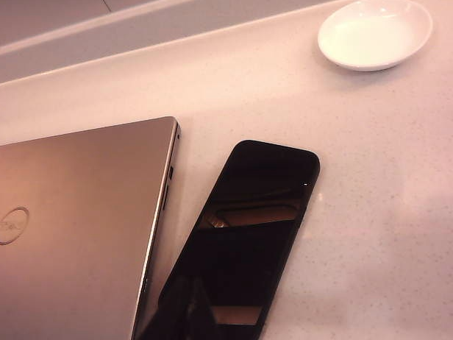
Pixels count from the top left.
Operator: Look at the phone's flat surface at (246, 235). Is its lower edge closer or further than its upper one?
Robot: closer
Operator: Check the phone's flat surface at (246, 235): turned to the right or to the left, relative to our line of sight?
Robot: left
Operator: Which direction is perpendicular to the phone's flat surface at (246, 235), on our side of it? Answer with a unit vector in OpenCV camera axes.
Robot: x=-0.30, y=-0.52, z=-0.80
